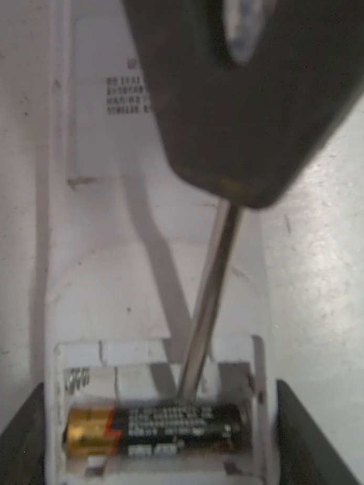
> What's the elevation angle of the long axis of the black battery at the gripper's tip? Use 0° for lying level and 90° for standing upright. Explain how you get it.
Ends: left (63, 436); right (249, 427)
Axis, right to left (right, down, forward): x=-0.99, y=0.04, z=-0.11
Up: x=0.08, y=-0.02, z=-1.00
Result: 2 degrees
